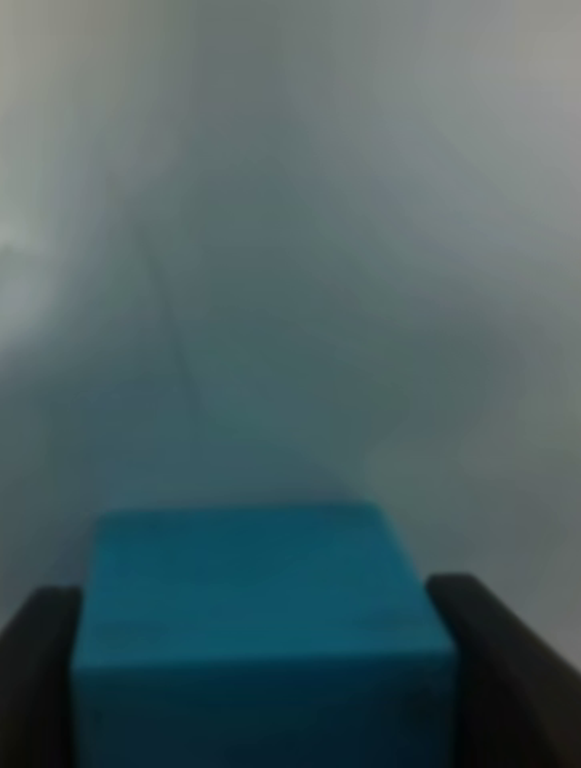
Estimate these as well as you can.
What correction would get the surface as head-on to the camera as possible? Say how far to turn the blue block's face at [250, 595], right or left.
turn it left by 2°
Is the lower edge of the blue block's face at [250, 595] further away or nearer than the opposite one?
nearer
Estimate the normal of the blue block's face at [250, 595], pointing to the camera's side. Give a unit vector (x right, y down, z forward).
[0.03, -0.93, -0.36]
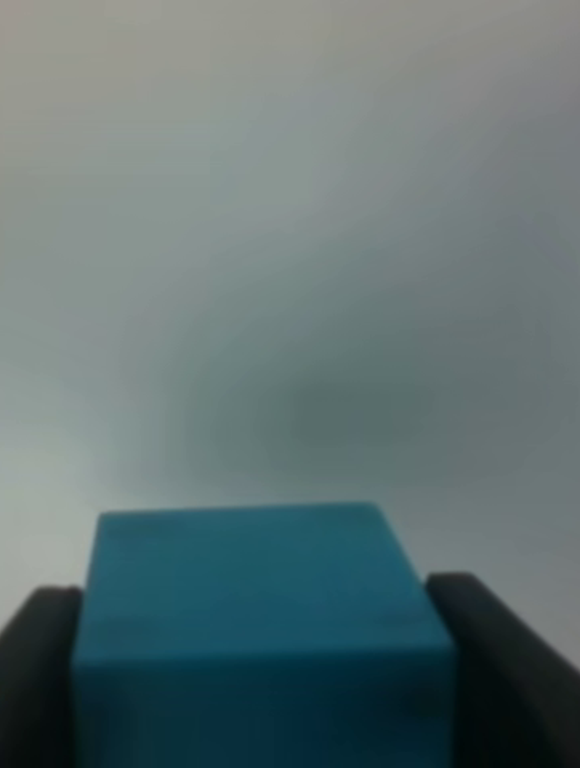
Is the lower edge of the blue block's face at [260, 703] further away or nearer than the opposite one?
further away
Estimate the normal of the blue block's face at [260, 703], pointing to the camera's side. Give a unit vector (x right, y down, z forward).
[0.14, 0.18, -0.97]
